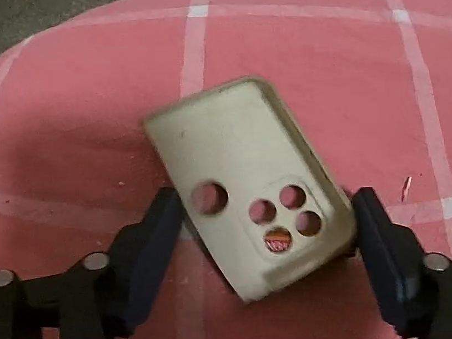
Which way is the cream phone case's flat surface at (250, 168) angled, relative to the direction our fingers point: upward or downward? up
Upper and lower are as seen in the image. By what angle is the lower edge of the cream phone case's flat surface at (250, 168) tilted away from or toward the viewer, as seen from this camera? 19 degrees toward
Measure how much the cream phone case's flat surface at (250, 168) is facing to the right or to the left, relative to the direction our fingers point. 3 degrees right
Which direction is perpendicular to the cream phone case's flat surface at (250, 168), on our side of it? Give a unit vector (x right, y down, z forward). [-0.05, -0.32, -0.95]
